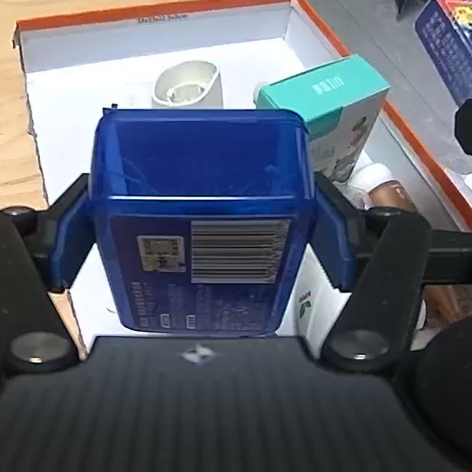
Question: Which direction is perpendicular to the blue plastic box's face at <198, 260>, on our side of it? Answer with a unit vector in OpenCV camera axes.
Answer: x=0.02, y=0.80, z=-0.61

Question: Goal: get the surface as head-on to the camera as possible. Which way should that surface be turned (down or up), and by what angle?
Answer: turn it up by 55 degrees

